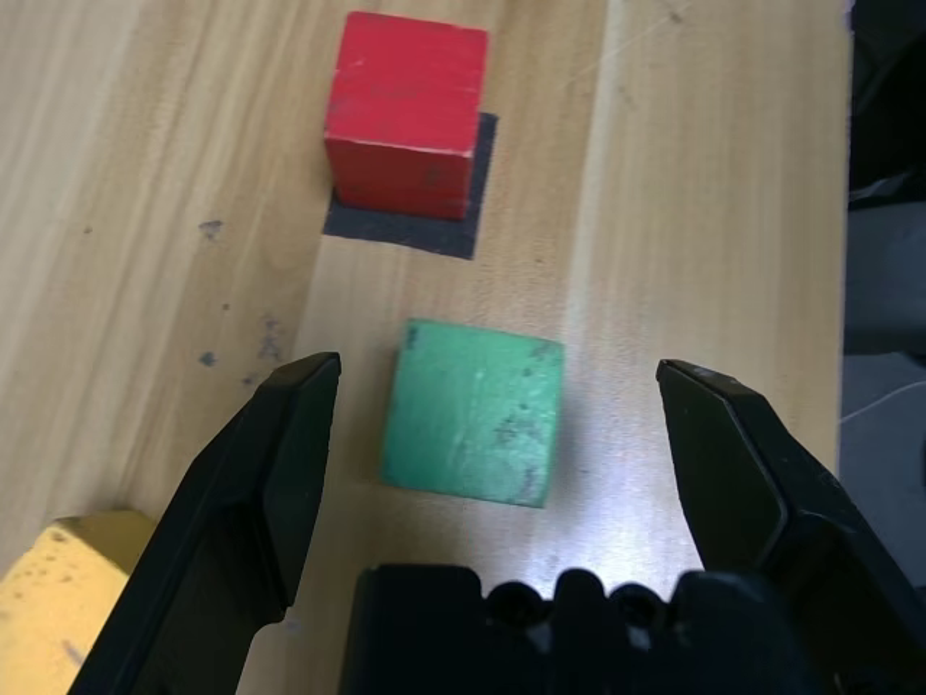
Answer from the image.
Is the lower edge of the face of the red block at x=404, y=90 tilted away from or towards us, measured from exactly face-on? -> Towards
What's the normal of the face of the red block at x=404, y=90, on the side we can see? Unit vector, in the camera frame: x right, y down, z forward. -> x=0.01, y=-0.19, z=-0.98
